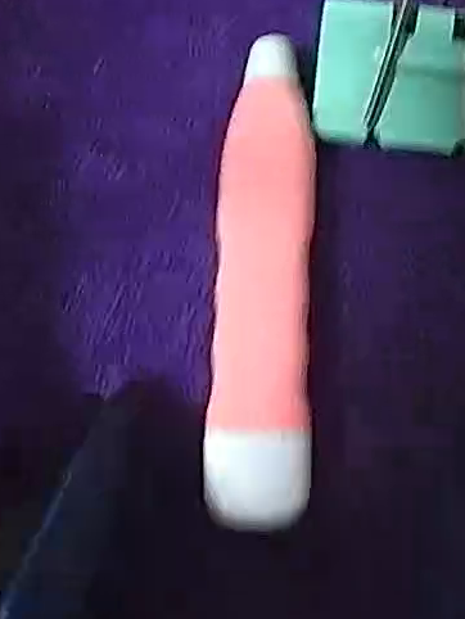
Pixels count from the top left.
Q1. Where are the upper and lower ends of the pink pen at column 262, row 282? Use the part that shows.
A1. column 272, row 35 and column 255, row 529

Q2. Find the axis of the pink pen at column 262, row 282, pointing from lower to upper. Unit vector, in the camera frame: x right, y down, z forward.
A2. x=0.05, y=-0.94, z=0.33

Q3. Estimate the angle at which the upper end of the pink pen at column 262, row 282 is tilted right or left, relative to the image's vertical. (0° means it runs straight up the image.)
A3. 2° right

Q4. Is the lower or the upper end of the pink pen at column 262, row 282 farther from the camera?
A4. The upper end

